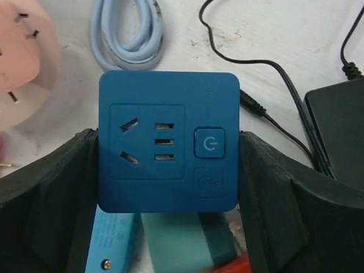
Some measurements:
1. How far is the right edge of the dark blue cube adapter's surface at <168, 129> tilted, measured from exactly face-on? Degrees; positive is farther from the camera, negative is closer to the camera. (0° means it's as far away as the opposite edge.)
2
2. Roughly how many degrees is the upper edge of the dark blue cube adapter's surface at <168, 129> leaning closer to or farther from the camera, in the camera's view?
closer by 4°
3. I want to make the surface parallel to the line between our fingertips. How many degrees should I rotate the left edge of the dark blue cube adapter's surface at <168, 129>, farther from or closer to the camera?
turn it farther from the camera by 3°
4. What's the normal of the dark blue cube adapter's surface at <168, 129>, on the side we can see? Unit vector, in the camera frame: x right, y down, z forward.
x=0.08, y=0.10, z=-0.99
